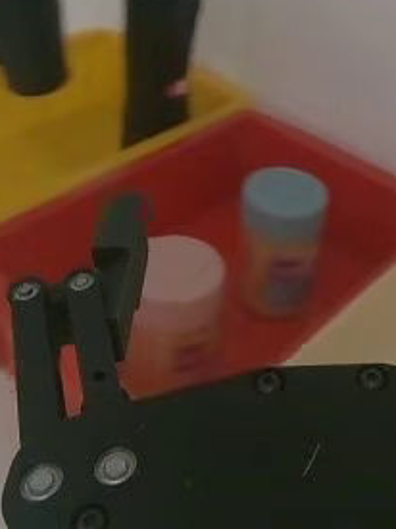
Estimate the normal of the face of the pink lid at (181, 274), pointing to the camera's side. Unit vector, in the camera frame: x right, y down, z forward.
(0.02, -0.72, -0.70)

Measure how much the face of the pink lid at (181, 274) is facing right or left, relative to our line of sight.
0°

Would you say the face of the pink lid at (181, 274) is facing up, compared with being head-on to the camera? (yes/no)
Yes

